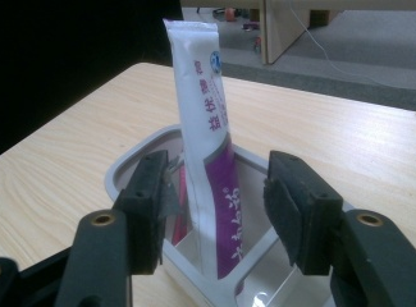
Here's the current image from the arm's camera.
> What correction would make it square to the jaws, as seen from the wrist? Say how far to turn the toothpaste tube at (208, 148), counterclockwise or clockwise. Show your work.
Ends: upper (192, 16); lower (224, 278)
Axis, lower to upper (right, down, forward): [-0.12, -0.96, -0.27]
Fingers: [-0.06, -0.31, 0.95]
Result: turn it clockwise by 8 deg
